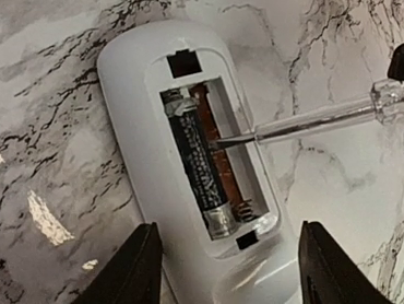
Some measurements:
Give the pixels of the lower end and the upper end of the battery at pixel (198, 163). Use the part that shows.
(226, 236) and (173, 89)
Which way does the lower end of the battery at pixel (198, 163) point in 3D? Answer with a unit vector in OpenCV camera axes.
[0.33, 0.94, 0.03]
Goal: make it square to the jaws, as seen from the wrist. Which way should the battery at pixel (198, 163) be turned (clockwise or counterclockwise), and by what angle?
turn it 23° clockwise
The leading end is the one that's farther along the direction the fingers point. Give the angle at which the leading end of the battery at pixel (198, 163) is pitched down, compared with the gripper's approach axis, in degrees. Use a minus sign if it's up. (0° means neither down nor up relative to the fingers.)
-53
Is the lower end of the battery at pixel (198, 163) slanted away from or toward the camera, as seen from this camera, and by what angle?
3° away
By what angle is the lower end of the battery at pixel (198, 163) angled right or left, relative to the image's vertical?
20° right
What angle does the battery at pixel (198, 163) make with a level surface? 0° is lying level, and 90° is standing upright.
0°
